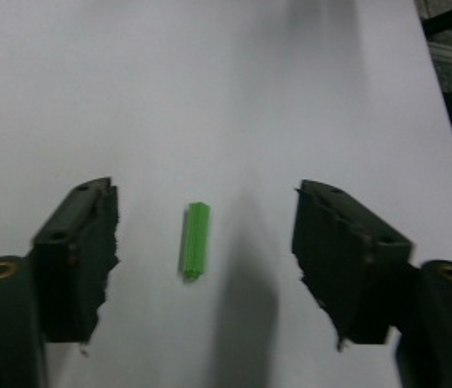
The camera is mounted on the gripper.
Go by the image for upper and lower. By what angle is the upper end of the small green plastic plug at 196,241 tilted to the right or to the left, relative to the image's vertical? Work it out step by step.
Ends: upper 199,202; lower 192,281
Result: 5° to the right.
